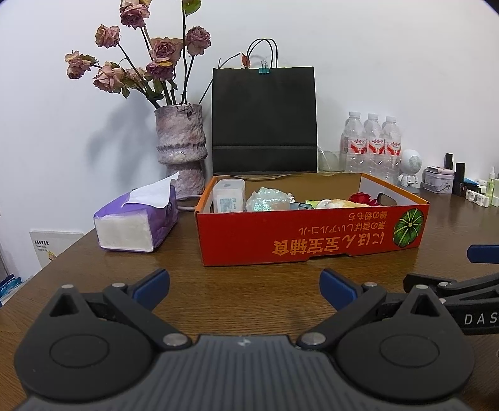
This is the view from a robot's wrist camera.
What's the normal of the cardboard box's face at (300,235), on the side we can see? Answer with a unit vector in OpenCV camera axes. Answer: [0.05, 0.36, -0.93]
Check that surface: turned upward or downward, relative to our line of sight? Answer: Down
